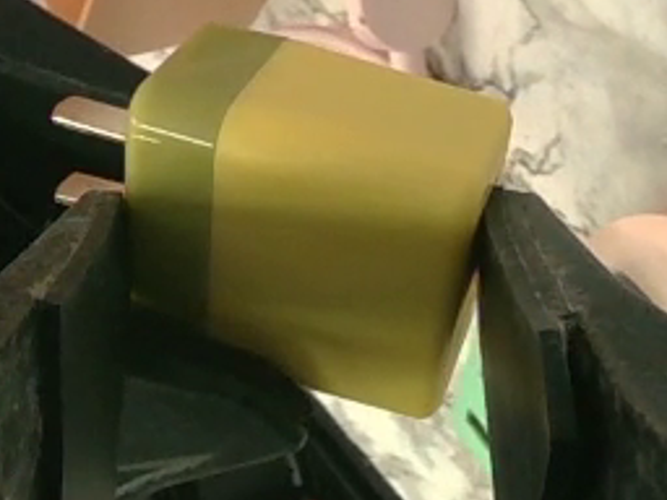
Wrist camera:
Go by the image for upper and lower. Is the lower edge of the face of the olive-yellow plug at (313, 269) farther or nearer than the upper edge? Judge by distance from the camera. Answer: Farther.
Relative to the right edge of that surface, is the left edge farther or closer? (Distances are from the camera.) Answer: Farther.
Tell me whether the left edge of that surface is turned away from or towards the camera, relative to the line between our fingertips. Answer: Away.
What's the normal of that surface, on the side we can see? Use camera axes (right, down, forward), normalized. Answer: (-0.23, 0.59, -0.77)
